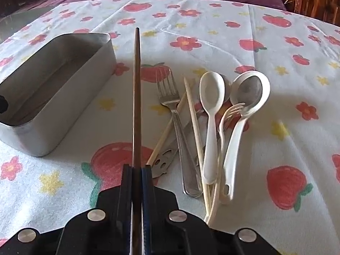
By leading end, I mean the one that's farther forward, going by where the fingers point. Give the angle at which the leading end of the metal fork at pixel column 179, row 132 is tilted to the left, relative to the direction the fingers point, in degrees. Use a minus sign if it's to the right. 5
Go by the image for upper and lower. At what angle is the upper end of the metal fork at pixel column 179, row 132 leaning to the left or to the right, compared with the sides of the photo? Left by 15 degrees
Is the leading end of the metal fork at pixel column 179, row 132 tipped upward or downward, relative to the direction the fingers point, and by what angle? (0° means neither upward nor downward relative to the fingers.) Up by 30 degrees
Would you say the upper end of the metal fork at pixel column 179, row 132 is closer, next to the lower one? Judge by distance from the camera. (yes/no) No
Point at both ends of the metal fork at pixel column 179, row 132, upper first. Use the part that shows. column 161, row 68 and column 195, row 197
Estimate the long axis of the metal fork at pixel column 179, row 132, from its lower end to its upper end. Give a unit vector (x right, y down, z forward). [-0.17, -0.73, 0.66]
